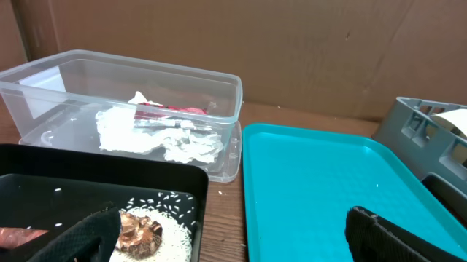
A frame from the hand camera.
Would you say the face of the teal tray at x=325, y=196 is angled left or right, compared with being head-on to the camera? right
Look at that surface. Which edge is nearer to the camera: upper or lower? lower
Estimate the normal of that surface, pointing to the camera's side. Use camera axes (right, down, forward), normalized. (0.15, -0.85, -0.50)
